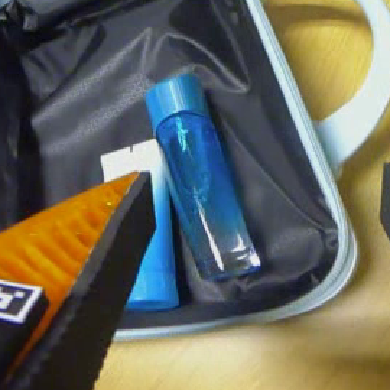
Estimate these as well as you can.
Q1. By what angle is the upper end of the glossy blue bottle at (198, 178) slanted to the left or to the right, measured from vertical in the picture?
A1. 17° left.

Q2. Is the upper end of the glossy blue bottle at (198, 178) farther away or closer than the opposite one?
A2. Farther away.

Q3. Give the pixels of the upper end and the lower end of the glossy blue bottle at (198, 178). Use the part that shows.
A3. (171, 76) and (231, 277)

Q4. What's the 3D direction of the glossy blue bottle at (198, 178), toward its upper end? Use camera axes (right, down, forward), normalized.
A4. x=-0.22, y=-0.94, z=0.26

